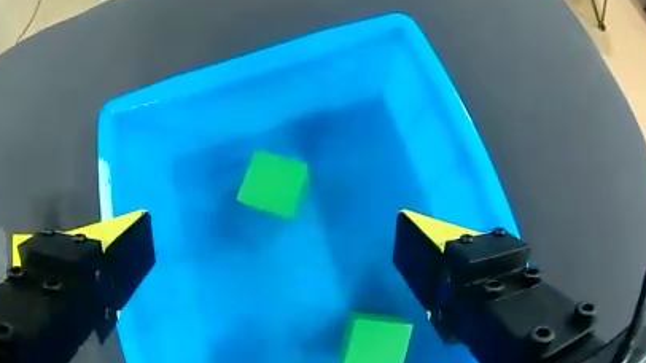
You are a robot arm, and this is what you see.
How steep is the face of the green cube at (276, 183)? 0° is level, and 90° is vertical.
2°

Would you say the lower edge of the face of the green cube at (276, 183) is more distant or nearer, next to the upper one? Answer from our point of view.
Nearer

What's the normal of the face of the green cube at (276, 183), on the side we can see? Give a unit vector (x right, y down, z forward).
x=-0.01, y=-0.23, z=-0.97

